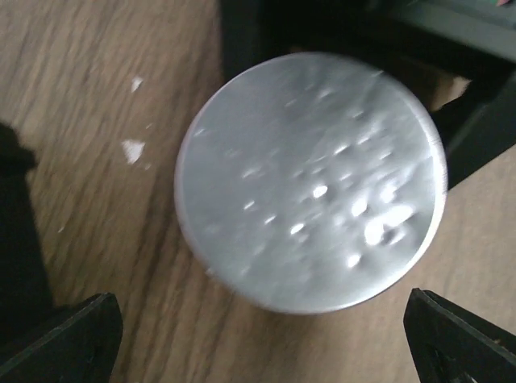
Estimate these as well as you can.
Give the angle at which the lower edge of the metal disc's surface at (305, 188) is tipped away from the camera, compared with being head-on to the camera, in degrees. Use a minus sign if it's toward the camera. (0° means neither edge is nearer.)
-13
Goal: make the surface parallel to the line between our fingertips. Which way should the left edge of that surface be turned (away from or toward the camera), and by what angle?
Turn it toward the camera by 5 degrees.
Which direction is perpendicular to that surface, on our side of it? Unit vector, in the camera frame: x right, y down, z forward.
[-0.11, -0.22, -0.97]
